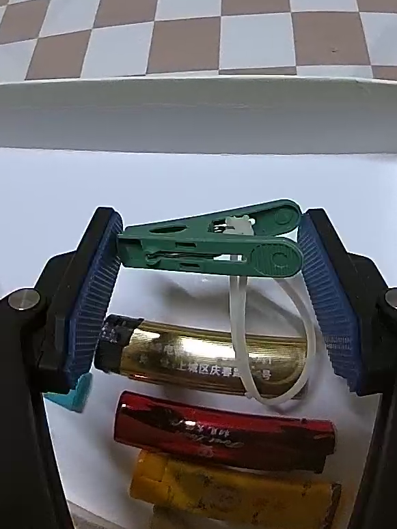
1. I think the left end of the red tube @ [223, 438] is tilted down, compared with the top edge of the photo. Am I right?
No
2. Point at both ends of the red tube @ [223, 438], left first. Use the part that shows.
[115, 413] and [334, 449]
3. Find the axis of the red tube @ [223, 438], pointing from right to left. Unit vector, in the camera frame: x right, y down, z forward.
(-0.97, -0.16, 0.18)
